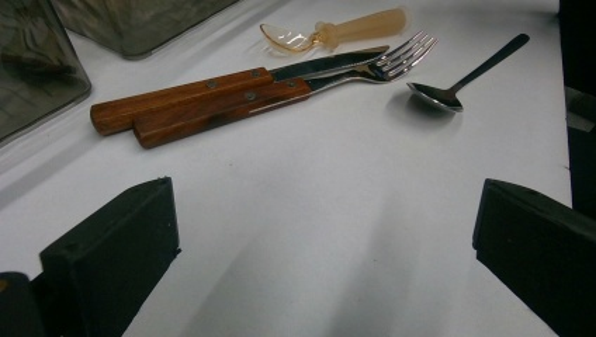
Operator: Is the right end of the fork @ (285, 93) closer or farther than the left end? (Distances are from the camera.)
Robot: farther
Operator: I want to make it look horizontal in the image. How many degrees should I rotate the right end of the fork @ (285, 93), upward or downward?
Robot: turn it downward by 15 degrees
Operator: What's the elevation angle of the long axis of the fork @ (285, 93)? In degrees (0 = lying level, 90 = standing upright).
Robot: 3 degrees
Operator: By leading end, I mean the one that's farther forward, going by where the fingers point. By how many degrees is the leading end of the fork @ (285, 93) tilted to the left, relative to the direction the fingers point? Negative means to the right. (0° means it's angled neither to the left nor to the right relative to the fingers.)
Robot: -59
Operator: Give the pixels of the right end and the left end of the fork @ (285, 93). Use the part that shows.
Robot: (438, 53) and (135, 134)
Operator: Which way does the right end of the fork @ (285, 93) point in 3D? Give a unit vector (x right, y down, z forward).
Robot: [0.84, -0.33, 0.43]
